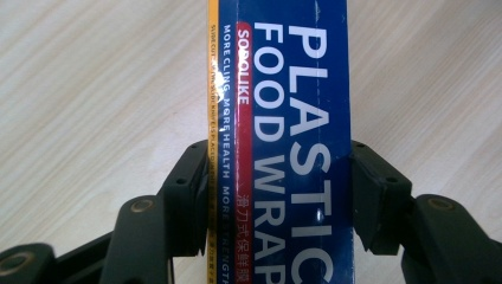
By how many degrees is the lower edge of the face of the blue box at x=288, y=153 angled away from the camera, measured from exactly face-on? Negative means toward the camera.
-2
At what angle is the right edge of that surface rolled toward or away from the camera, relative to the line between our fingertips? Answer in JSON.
{"direction": "away", "degrees": 9}
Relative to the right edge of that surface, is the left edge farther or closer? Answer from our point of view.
closer
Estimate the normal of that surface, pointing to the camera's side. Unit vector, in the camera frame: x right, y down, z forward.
x=0.16, y=-0.08, z=-0.98
